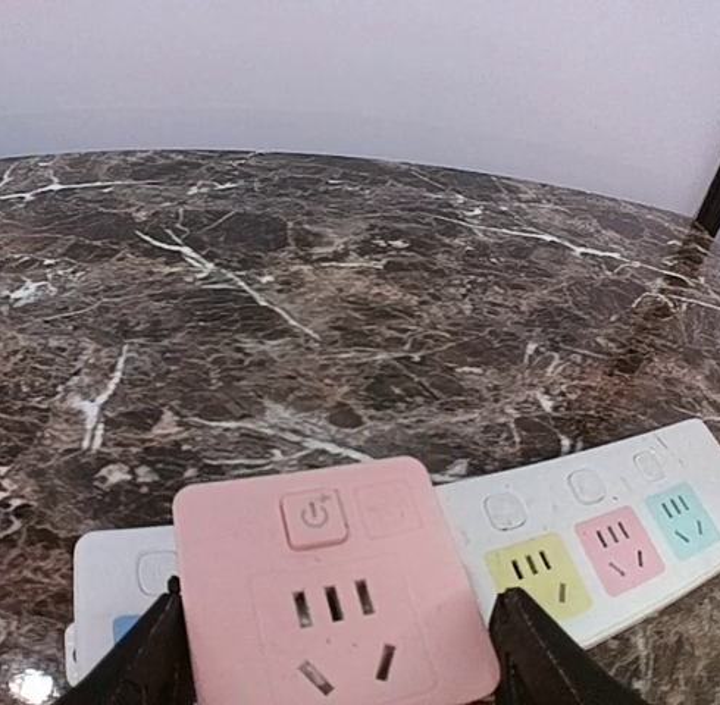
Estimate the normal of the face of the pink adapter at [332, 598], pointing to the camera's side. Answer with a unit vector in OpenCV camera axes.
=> [0.15, -0.71, -0.68]
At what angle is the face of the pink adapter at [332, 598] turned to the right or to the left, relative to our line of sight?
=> 6 degrees to the right.
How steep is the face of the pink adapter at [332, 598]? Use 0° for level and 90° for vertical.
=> 1 degree.
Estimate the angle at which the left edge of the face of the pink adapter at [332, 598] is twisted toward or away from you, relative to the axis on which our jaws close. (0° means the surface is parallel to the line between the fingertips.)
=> 8 degrees toward me.
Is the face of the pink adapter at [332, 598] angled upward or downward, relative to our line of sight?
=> Upward.
